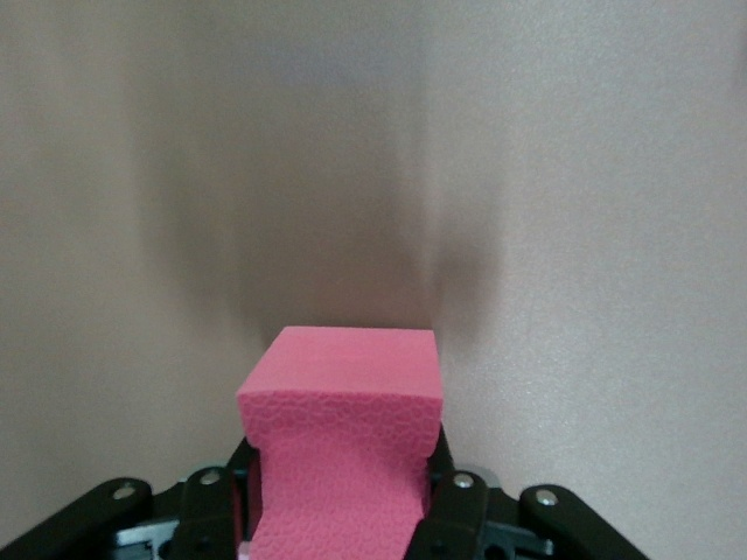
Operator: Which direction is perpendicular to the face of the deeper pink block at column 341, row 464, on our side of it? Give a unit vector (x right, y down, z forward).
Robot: [-0.05, 0.19, -0.98]
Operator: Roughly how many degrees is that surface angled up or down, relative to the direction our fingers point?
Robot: down by 6°
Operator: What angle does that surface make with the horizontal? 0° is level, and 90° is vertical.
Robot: 6°
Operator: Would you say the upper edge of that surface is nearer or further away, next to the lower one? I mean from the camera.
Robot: nearer
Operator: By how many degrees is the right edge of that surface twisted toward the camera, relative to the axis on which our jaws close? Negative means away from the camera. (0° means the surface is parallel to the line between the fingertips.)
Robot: 3
